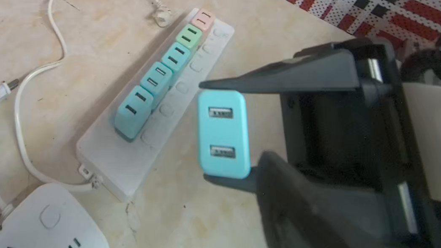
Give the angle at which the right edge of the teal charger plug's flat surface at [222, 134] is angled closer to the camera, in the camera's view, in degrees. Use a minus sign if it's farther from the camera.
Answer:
3
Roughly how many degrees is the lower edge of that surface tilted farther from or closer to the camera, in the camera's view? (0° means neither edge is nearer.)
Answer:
Farther from the camera by 2 deg.
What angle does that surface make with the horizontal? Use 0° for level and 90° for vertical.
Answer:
39 deg.
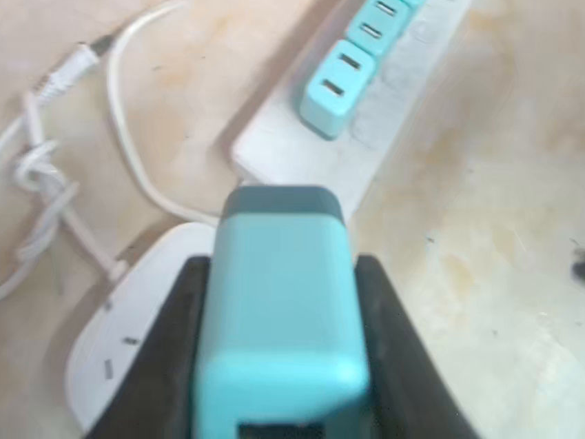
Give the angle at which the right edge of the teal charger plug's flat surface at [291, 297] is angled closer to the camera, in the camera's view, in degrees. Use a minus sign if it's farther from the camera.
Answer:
-2
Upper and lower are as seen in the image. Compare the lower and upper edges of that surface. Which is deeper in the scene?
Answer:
The upper edge.
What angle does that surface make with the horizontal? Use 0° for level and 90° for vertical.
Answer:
39 deg.
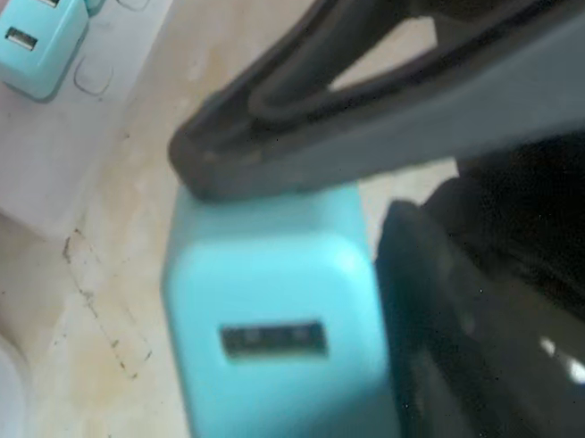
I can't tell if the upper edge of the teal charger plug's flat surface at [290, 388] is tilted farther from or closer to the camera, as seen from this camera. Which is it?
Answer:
Closer to the camera.
